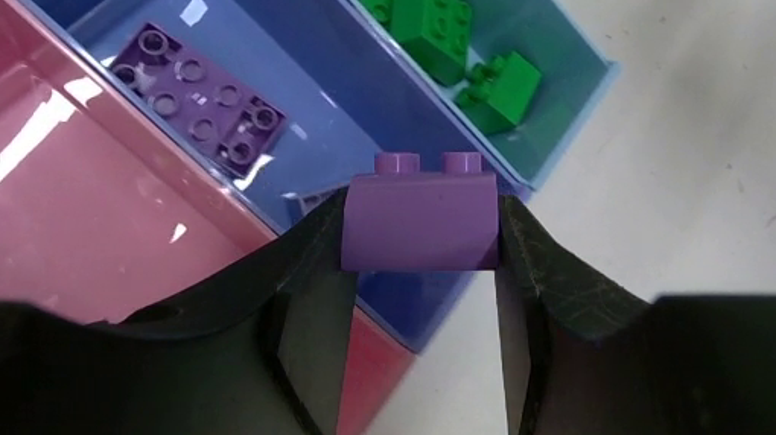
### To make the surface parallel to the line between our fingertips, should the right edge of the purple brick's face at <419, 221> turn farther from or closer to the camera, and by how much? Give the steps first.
Normal (right, down, forward): [-0.12, -0.17, -0.98]
Line between the fingertips: [0.99, 0.01, -0.11]
Result: turn it farther from the camera by 1 deg

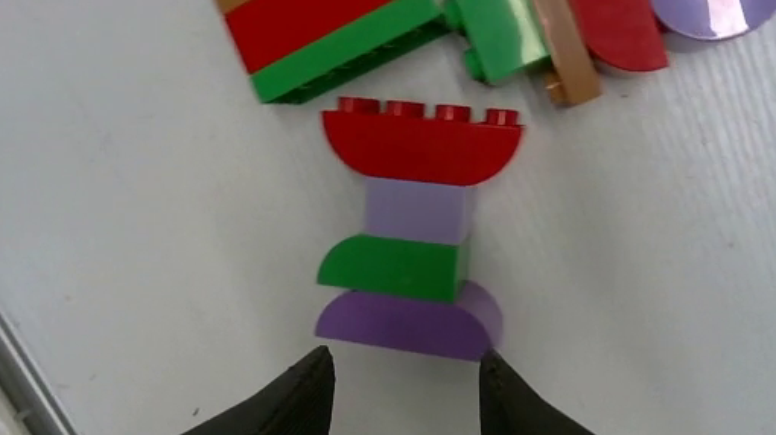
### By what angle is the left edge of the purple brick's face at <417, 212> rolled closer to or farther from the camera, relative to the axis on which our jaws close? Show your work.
Normal (right, down, forward): [-0.26, 0.14, -0.95]
Line between the fingertips: [1.00, 0.00, -0.07]
Result: farther from the camera by 11 deg

